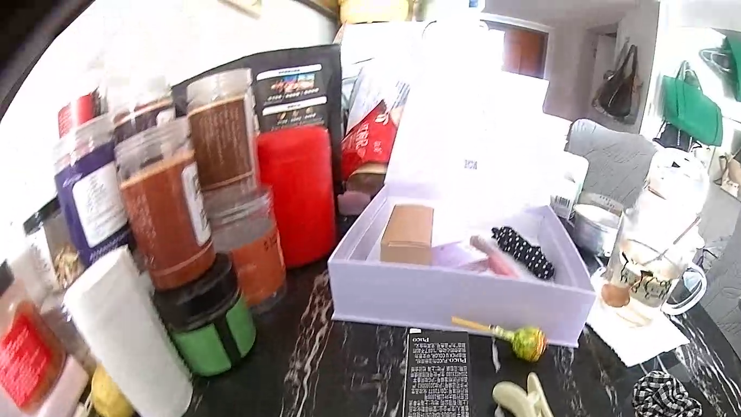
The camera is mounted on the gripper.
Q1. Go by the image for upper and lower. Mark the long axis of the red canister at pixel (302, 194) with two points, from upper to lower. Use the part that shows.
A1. (293, 126) and (314, 262)

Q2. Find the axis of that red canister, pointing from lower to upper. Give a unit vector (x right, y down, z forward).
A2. x=-0.08, y=-0.94, z=-0.33

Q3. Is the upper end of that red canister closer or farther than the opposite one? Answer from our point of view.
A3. closer

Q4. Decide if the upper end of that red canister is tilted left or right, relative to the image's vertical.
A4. left

